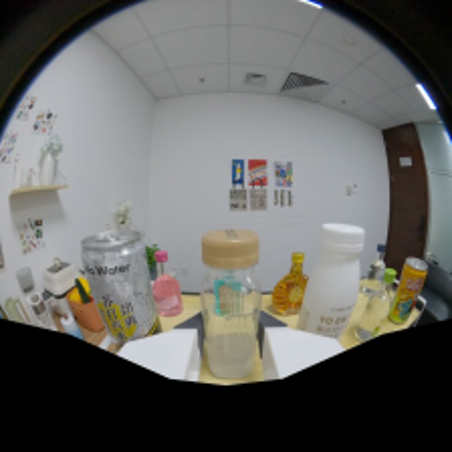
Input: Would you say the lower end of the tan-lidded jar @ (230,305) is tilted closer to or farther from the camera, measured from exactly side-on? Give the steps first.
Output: Ends: lower (230,376); upper (230,231)
Axis, upper to lower (right, down, forward): x=0.01, y=0.99, z=0.14
Result: farther
